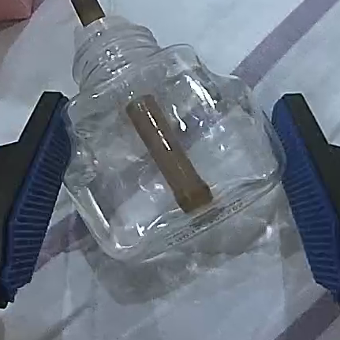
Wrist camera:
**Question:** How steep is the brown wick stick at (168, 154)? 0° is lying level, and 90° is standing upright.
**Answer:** 3 degrees

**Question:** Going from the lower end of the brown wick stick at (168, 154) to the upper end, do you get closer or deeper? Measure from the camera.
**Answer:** deeper

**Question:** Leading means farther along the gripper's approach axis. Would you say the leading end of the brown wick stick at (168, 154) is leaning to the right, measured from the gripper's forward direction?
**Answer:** no

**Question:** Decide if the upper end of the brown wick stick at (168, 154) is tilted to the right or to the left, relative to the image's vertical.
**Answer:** to the left

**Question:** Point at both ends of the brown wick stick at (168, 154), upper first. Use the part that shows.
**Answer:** (137, 99) and (200, 209)

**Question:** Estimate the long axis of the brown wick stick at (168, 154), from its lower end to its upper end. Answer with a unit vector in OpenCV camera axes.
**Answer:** [-0.46, -0.84, 0.28]

